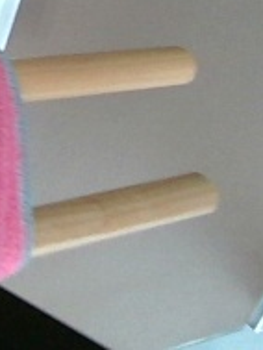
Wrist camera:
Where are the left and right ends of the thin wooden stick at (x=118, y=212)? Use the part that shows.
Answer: (x=27, y=234) and (x=215, y=188)
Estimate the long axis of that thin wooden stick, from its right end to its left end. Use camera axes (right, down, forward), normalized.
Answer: x=-0.70, y=0.20, z=-0.69
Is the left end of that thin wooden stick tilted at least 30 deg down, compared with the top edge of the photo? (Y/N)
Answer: N
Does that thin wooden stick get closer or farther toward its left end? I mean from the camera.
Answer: Closer.
